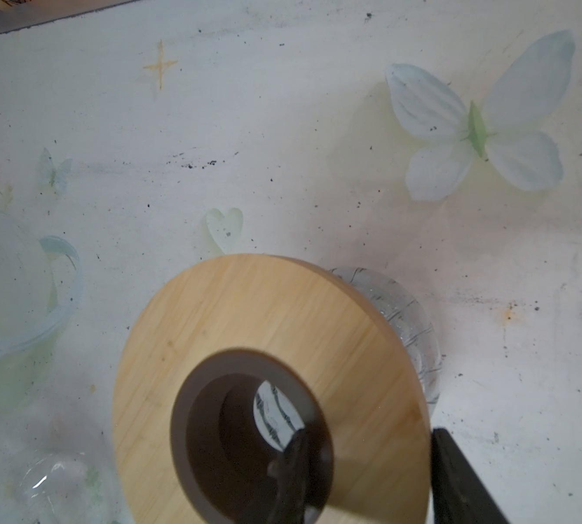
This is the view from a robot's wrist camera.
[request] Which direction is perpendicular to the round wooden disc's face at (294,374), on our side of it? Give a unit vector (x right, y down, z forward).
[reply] x=-0.49, y=-0.01, z=-0.87
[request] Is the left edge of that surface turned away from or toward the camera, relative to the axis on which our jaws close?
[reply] Away
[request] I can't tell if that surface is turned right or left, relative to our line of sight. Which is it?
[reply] Left
